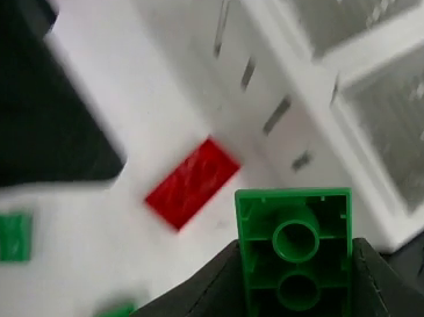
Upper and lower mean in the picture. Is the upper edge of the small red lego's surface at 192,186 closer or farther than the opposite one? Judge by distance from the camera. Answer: farther
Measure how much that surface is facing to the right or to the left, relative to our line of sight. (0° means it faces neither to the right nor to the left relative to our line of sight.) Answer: 3° to the right
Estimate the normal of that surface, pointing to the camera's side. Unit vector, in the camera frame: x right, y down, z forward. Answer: [0.09, -0.20, -0.98]
